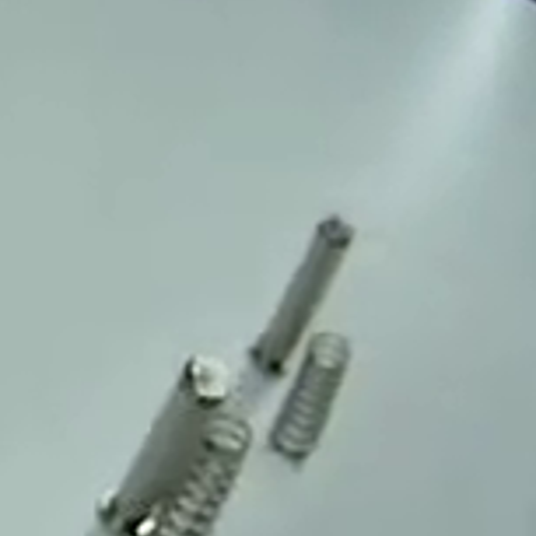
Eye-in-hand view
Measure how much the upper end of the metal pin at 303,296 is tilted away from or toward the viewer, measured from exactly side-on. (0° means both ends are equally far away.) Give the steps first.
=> Ends: upper 341,220; lower 262,369
Axis, lower to upper (right, down, forward): x=0.38, y=-0.74, z=-0.55
Result: Toward by 34°
